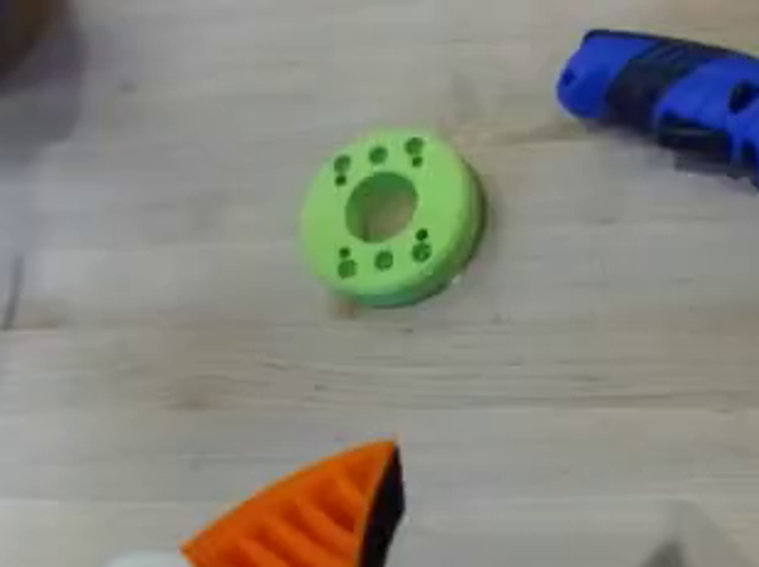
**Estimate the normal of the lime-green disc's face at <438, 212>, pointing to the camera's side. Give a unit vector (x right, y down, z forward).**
(-0.45, -0.38, -0.81)

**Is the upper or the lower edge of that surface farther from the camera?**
Upper.

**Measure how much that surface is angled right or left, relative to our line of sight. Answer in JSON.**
{"direction": "left", "degrees": 26}

